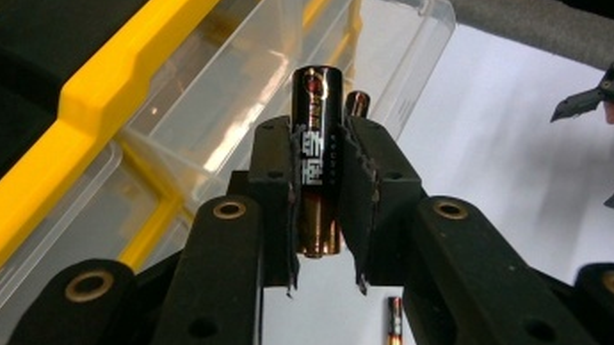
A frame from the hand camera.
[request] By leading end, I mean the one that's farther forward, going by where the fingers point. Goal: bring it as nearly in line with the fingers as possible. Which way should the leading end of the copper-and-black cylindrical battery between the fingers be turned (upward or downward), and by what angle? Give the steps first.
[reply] Ends: upper 317,66; lower 321,257
Axis, lower to upper (right, down, forward): x=-0.02, y=-1.00, z=-0.03
Fingers: x=-0.06, y=-0.40, z=0.91
Result: turn it downward by 68 degrees
